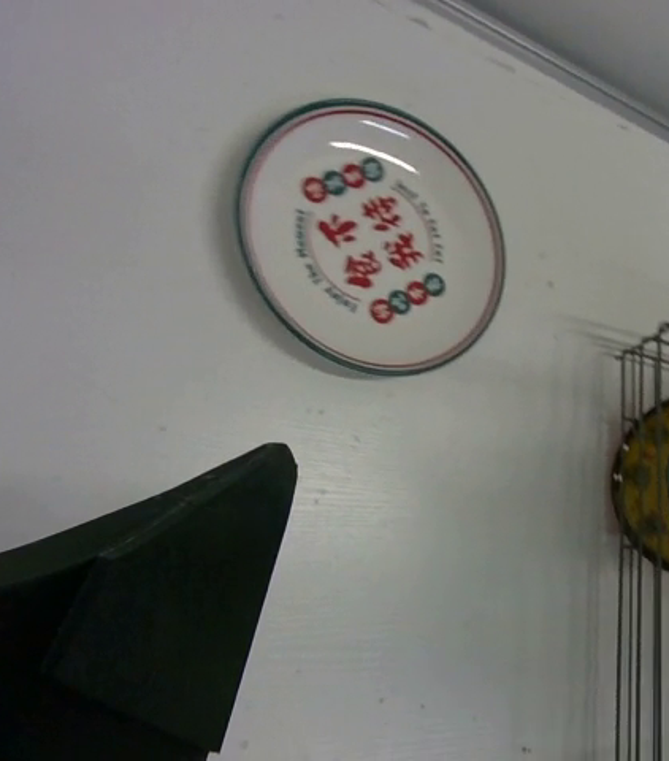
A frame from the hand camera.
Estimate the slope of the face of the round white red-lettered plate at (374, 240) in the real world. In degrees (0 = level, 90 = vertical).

0°

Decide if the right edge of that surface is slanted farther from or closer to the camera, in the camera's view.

farther

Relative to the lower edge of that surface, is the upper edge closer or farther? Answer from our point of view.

farther

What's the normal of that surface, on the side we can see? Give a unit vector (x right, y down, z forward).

x=0.33, y=-0.16, z=-0.93

